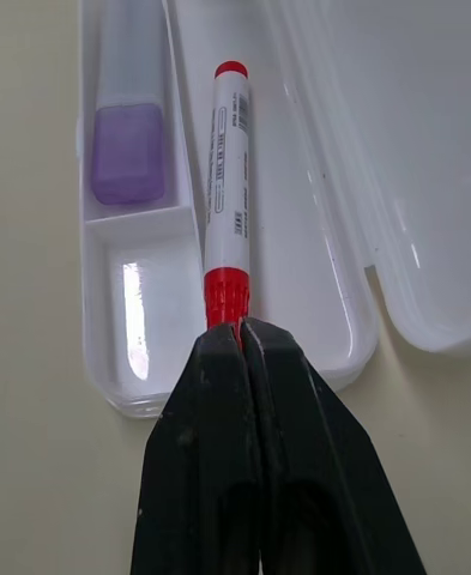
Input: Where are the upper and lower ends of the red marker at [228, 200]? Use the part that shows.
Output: [230, 61] and [226, 328]
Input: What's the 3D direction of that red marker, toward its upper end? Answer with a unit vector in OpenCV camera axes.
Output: x=0.01, y=-0.89, z=0.46
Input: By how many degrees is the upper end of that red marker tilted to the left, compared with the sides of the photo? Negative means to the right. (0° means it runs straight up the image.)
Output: -1
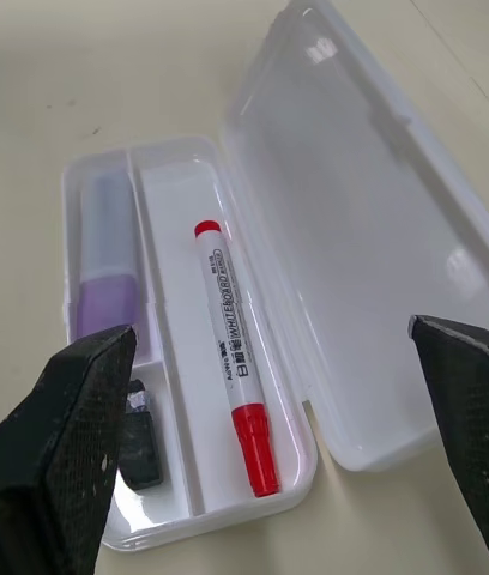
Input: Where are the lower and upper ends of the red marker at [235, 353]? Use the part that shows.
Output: [267, 495] and [205, 220]
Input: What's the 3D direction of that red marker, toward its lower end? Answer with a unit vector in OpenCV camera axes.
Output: x=0.20, y=0.78, z=-0.59
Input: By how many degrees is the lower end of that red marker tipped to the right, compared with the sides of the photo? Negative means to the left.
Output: 13
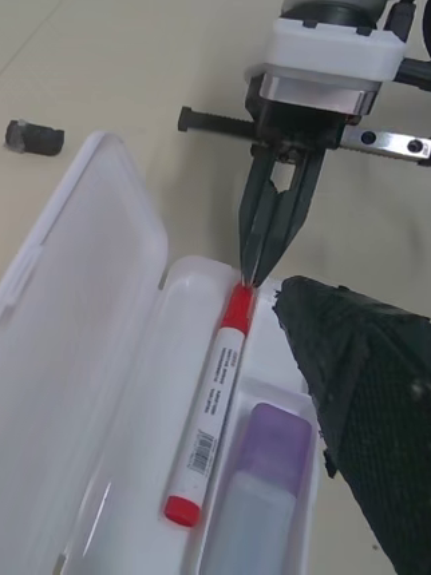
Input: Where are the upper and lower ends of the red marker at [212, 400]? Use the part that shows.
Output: [245, 285] and [176, 523]
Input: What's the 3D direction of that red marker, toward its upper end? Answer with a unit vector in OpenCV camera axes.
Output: x=0.26, y=-0.83, z=0.49
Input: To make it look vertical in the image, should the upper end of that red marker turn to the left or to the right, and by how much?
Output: Turn it 16 deg to the left.
